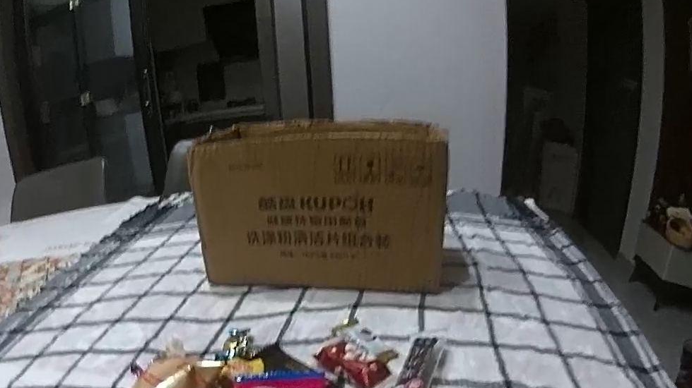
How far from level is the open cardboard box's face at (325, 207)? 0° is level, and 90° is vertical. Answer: 89°
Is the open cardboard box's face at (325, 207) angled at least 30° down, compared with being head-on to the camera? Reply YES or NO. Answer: NO
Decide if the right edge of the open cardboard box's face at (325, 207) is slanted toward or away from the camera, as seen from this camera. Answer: toward
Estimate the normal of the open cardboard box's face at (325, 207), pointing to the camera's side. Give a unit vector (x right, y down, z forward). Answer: (-0.13, 0.28, -0.95)
